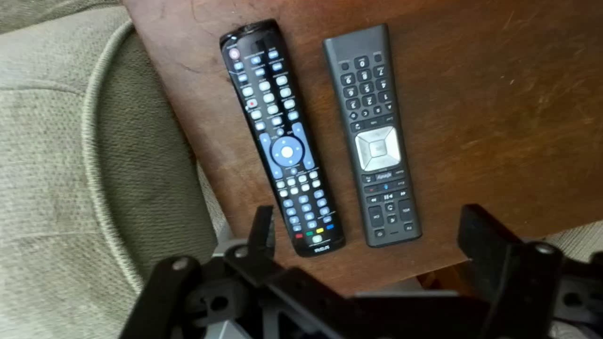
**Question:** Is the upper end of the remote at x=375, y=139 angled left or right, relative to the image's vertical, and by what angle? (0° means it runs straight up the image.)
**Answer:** 10 deg left

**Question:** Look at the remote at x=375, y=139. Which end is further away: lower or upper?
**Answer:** lower

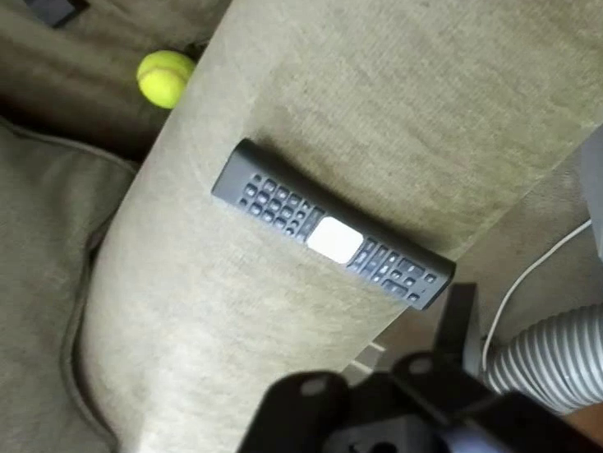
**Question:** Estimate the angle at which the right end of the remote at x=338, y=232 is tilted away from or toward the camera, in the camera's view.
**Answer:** 4 deg away

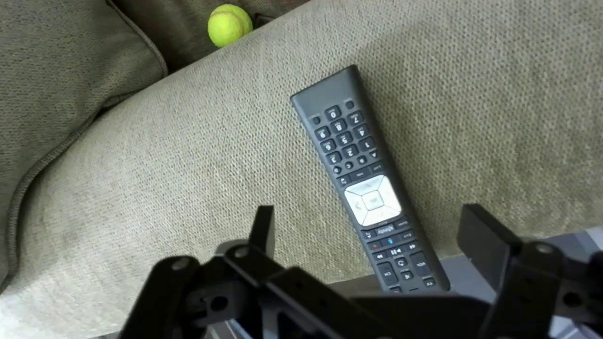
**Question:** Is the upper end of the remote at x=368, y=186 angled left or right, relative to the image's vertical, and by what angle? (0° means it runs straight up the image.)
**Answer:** 24 deg left

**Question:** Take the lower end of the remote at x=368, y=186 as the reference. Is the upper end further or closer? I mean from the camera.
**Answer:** closer

